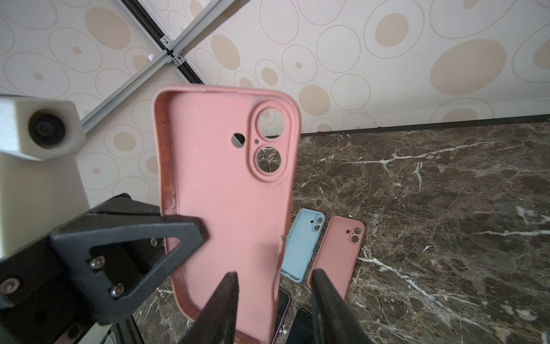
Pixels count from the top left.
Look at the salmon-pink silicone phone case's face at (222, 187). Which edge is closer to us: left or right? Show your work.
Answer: Normal (right, down, forward): [-0.31, 0.27, -0.91]
Result: Right
